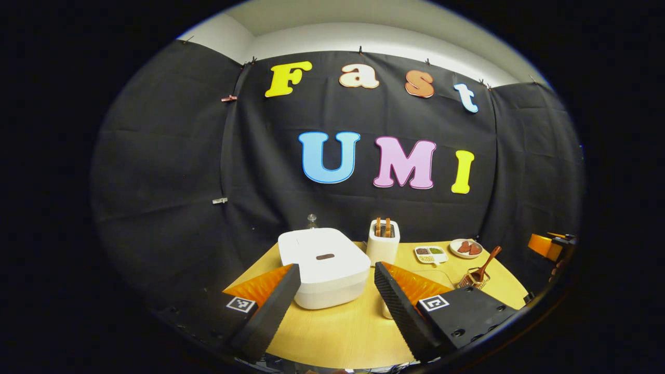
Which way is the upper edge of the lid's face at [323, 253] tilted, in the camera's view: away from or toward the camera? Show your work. Normal (right, down, forward): [-0.01, -0.99, -0.16]
Result: Away.
